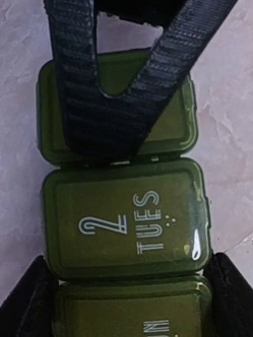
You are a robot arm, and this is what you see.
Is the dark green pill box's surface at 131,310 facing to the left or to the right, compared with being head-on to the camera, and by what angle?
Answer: to the left by 7°
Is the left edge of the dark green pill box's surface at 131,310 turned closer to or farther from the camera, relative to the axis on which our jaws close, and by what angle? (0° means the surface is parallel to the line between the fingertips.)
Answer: farther from the camera by 7°
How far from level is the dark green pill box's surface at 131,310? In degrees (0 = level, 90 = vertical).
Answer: 14°
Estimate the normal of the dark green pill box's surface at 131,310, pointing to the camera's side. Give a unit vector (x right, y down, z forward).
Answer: x=-0.13, y=-0.22, z=-0.97
